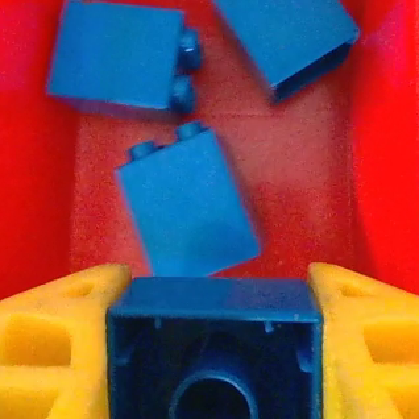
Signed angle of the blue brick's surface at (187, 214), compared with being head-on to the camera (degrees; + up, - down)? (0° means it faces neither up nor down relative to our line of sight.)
-1

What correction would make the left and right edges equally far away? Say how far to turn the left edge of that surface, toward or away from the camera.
Turn it 12° toward the camera.

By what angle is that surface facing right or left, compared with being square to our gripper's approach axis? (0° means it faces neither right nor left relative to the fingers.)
10° left.

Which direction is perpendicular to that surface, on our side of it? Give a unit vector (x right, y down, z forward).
(-0.16, 0.00, -0.99)

